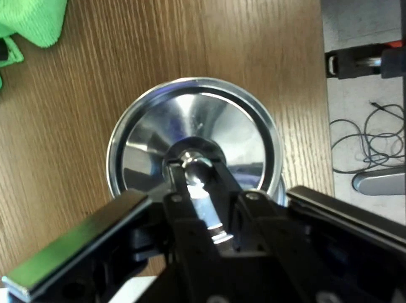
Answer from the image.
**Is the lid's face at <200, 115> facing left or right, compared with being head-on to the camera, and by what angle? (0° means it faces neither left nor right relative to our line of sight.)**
Right by 8 degrees

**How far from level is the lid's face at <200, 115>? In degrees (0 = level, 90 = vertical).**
7 degrees

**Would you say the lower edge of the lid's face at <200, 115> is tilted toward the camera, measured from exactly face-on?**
No

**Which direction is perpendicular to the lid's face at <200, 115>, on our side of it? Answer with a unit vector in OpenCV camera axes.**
x=0.15, y=0.26, z=-0.95

